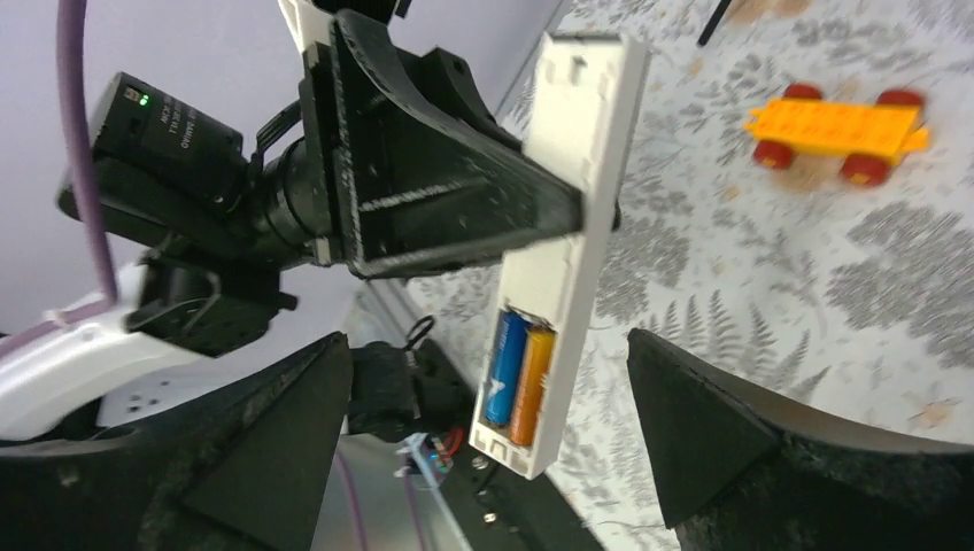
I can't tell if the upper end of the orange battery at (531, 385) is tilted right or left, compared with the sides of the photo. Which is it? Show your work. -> Ends: upper (543, 328); lower (518, 445)
Result: Right
